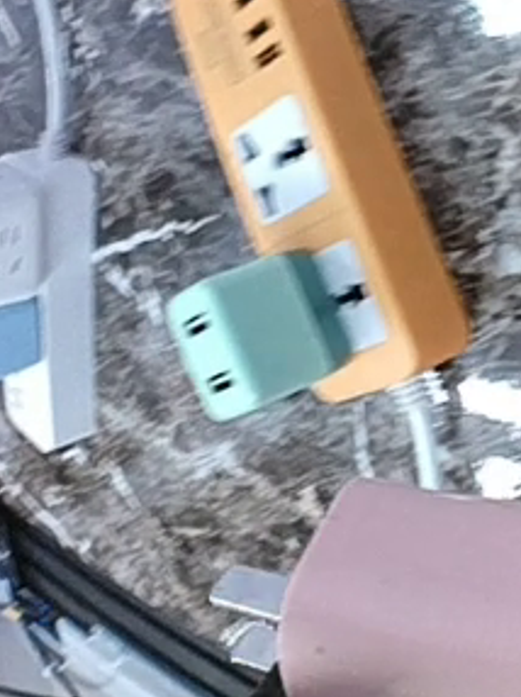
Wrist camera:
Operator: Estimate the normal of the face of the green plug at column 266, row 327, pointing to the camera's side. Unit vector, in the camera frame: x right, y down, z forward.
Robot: [0.55, -0.25, -0.79]
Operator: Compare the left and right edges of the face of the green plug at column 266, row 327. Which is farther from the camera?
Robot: Right
